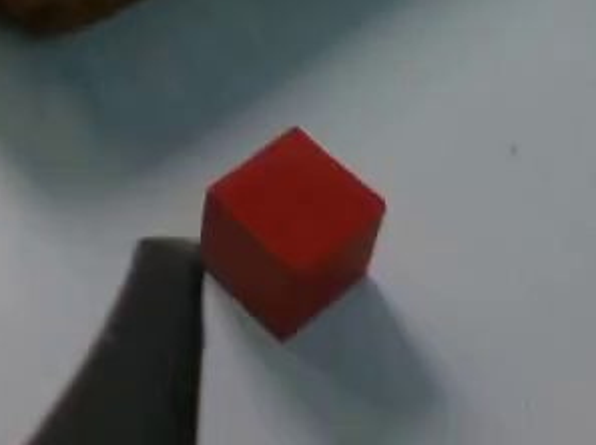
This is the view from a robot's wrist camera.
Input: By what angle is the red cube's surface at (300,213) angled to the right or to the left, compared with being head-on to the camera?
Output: Right by 9°
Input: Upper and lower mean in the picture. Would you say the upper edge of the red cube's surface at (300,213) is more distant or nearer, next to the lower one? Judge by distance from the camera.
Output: More distant
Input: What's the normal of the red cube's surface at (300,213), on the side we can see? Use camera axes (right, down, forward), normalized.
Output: [0.13, -0.56, -0.82]
